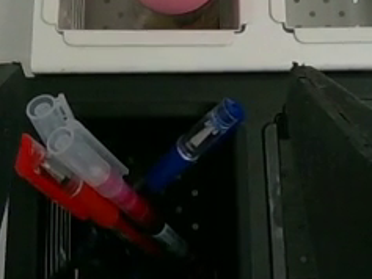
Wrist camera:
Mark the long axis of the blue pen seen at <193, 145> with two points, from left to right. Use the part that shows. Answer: <145, 187> and <239, 104>
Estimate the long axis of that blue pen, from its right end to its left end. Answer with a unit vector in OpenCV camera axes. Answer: (-0.55, 0.50, 0.67)
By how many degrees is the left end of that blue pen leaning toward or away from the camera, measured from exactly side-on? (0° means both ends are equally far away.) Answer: 42° away from the camera.
